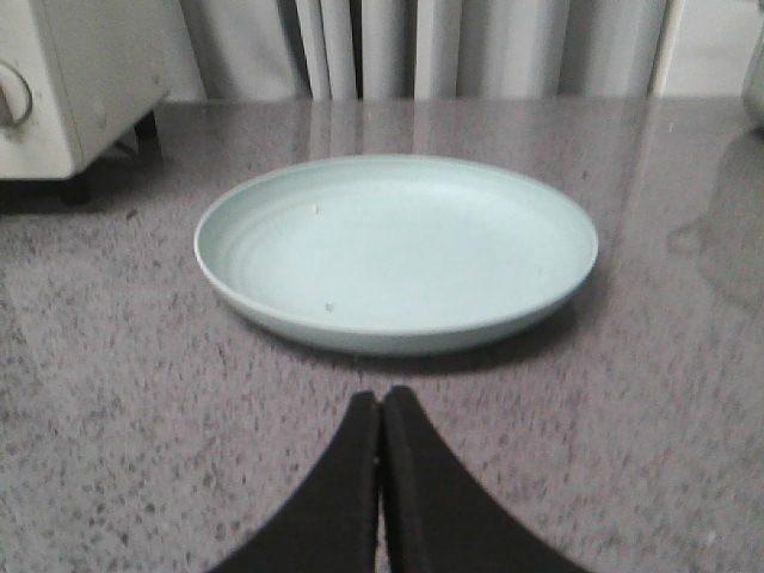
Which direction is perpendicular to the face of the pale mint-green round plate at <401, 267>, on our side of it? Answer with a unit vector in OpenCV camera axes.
x=0.00, y=-0.84, z=-0.54
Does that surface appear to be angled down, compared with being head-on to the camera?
nope
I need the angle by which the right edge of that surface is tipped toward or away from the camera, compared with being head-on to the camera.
away from the camera by 2°
